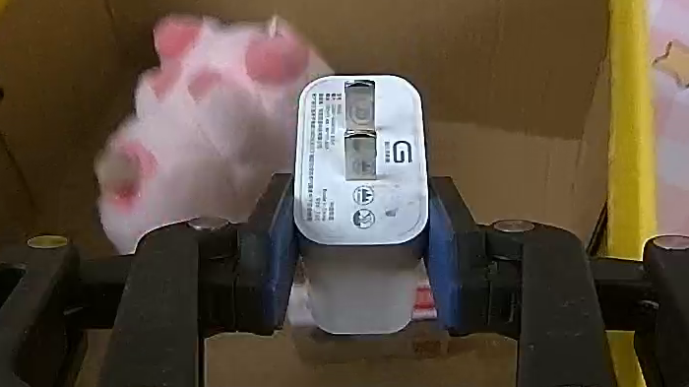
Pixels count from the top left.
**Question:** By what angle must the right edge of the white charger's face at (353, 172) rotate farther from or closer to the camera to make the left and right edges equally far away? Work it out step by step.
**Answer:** Normal (right, down, forward): (-0.09, -0.37, -0.92)
Result: Turn it 5 degrees farther from the camera.

